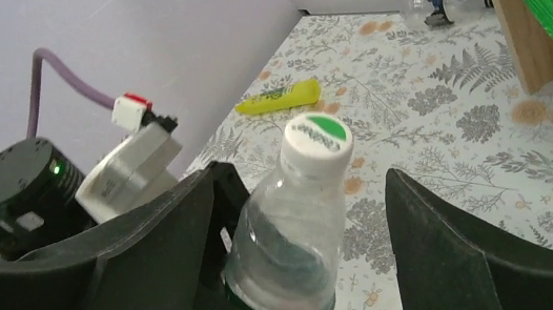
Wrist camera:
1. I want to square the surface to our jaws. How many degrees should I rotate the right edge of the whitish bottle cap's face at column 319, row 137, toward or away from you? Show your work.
Normal (right, down, forward): [0.03, -0.59, -0.81]
Line between the fingertips: [1.00, 0.00, -0.07]
Result: turn it 5 degrees toward me
